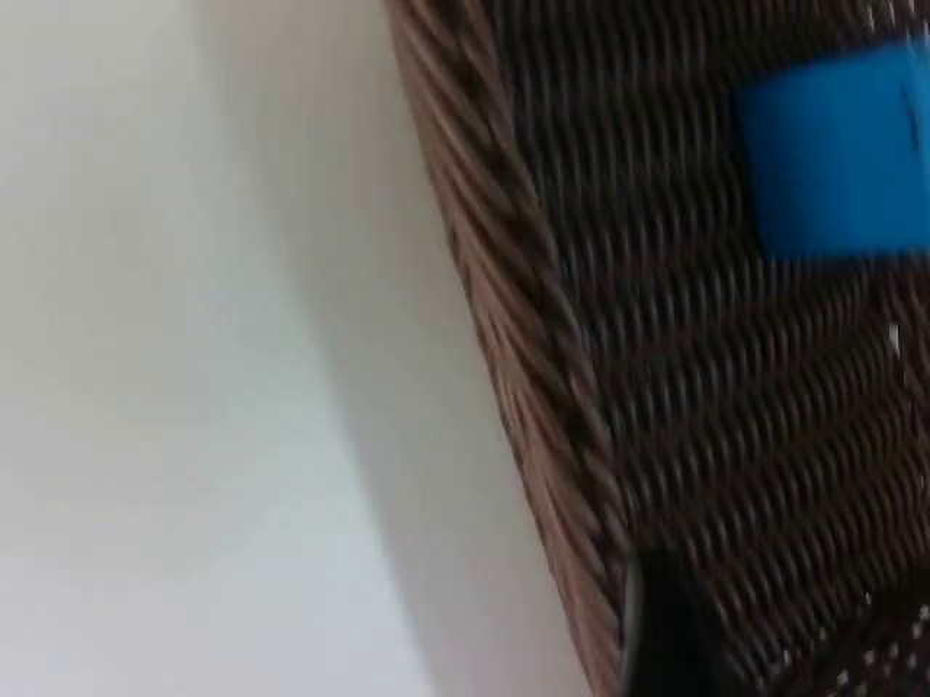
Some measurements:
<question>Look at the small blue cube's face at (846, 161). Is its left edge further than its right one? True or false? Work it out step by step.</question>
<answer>Normal (right, down, forward): x=-0.82, y=0.30, z=-0.49
Result: true</answer>
